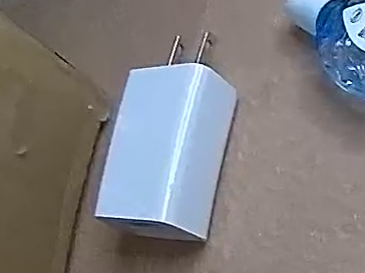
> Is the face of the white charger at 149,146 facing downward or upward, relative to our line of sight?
Up
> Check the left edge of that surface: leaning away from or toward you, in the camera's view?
Away
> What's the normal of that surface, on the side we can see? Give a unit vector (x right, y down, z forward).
(-0.61, -0.37, -0.70)
